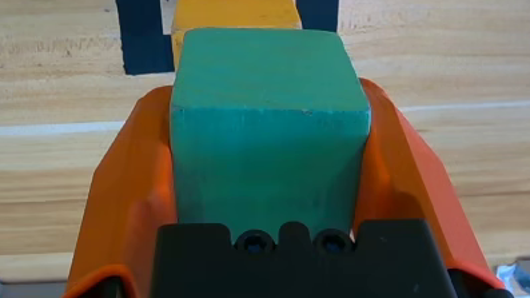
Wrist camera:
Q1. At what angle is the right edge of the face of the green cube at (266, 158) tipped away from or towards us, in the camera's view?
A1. away from us by 5°

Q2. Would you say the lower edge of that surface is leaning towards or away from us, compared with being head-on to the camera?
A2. away from us

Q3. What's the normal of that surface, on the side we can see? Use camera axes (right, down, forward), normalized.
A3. x=0.07, y=0.57, z=-0.82

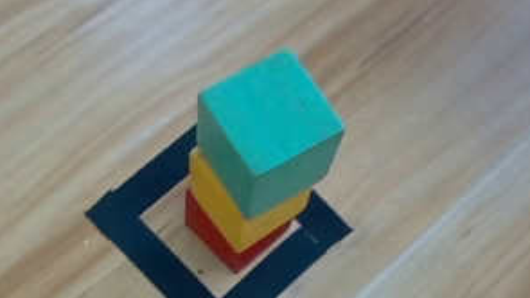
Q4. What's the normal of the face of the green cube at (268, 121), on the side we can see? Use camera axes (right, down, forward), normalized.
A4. x=0.14, y=-0.40, z=-0.91

